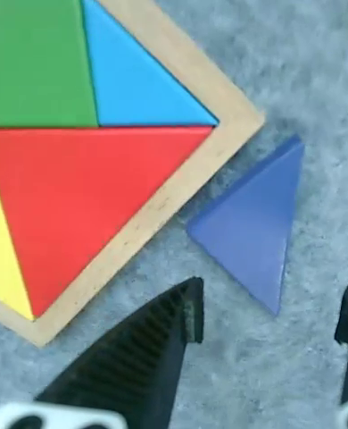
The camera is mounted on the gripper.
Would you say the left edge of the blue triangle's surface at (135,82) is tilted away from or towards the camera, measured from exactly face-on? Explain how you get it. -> Normal (right, down, forward): (-0.13, 0.39, -0.91)
Result: Away.
